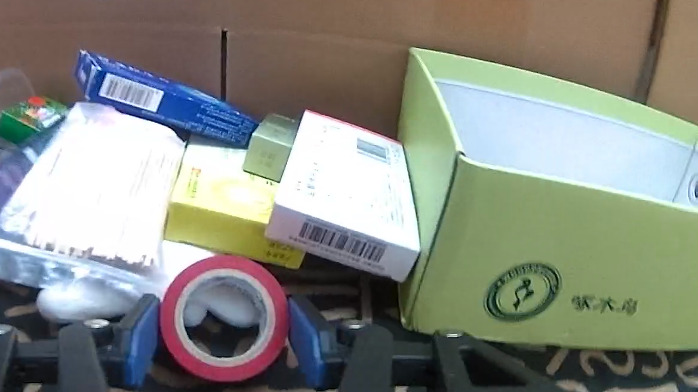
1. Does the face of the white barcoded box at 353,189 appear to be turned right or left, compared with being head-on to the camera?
right
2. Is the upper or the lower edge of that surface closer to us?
lower
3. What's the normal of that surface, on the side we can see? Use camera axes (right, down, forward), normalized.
(0.28, -0.83, -0.49)
